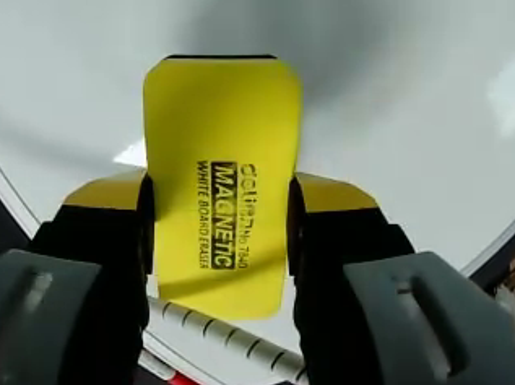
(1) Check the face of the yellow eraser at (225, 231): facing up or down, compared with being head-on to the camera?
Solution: down
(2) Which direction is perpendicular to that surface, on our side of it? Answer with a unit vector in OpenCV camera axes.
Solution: (0.08, 0.48, -0.88)
